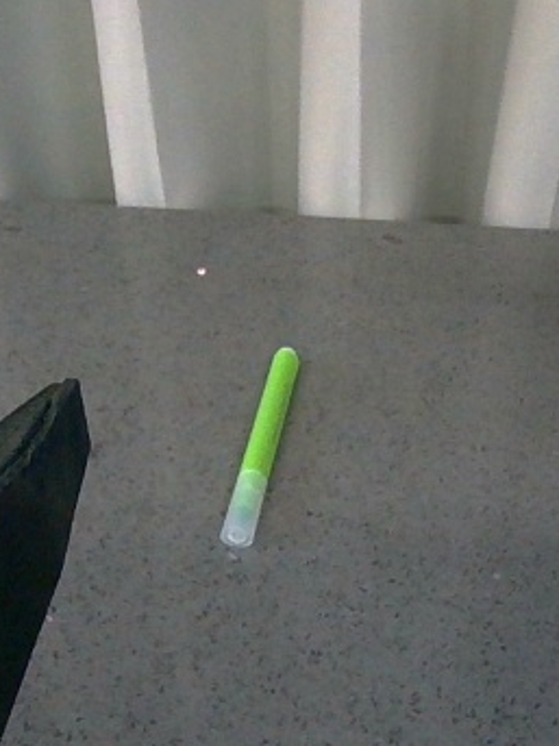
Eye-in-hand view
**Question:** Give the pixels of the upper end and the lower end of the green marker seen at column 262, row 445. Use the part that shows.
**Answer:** column 289, row 348 and column 234, row 547

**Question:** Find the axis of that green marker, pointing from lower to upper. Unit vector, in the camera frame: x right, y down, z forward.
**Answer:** [0.19, -0.67, 0.71]

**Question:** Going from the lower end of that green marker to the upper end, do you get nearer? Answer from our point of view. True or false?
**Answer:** false

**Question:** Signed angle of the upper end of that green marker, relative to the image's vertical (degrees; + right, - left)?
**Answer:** 15

